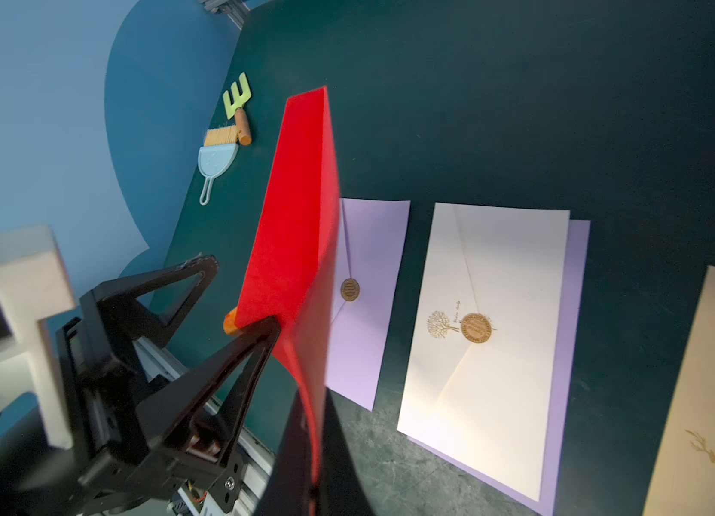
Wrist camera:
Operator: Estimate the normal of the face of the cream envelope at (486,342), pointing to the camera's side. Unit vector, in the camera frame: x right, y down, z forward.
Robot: x=-0.39, y=-0.21, z=-0.90
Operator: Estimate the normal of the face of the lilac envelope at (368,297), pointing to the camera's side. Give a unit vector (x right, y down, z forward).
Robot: x=-0.40, y=-0.21, z=-0.89
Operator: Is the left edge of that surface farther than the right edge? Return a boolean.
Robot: True
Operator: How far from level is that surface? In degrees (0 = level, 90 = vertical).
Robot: 0°
